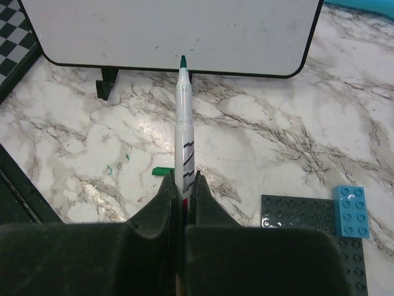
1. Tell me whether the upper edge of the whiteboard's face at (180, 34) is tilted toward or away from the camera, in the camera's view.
Toward the camera
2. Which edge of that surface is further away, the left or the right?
The left edge
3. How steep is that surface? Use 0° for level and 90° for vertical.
67°
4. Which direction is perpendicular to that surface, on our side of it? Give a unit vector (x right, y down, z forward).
[-0.12, 0.73, -0.67]
